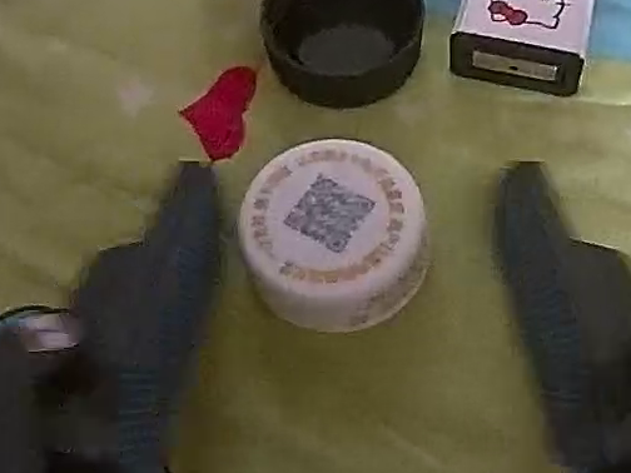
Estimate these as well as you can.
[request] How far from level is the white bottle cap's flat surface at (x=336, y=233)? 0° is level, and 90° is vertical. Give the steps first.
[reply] Normal (right, down, forward): (-0.12, -0.41, -0.91)
Up: (-0.09, -0.38, -0.92)
Result: 3°
